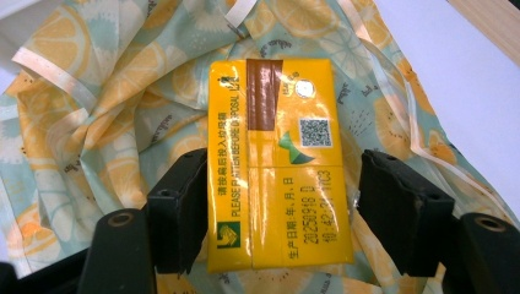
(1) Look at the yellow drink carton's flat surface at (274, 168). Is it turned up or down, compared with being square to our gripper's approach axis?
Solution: up
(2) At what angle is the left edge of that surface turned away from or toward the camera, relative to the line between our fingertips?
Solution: toward by 2°
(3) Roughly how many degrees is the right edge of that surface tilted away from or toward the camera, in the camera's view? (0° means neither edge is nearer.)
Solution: away by 6°
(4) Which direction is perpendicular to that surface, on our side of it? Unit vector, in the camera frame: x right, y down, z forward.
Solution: (0.05, -0.19, -0.98)
